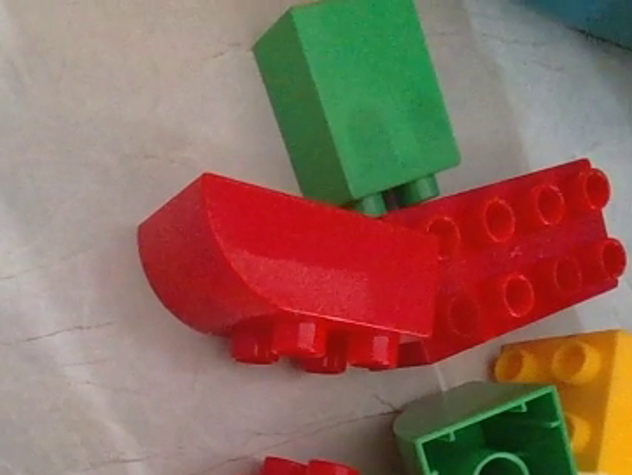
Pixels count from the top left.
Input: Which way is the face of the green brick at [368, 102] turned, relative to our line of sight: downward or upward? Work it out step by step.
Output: Normal (right, down, forward): (0.53, -0.22, -0.82)
Result: upward
